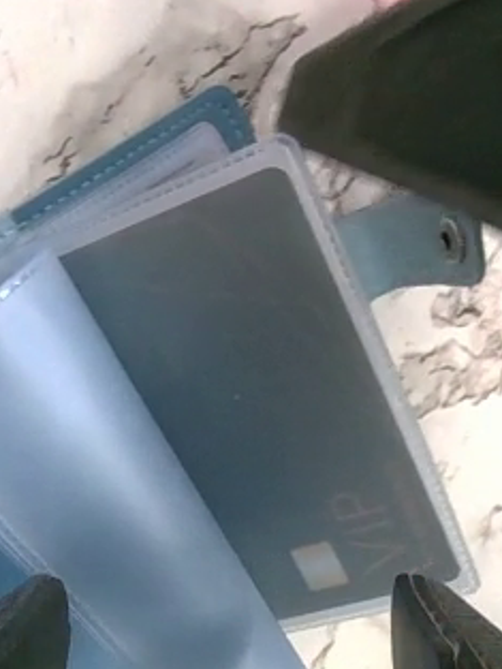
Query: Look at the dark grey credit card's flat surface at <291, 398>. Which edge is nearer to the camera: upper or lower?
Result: Upper
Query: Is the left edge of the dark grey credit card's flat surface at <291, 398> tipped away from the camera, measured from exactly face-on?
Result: Yes
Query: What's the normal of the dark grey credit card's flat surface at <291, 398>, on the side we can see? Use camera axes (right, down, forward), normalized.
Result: [-0.27, 0.43, -0.86]
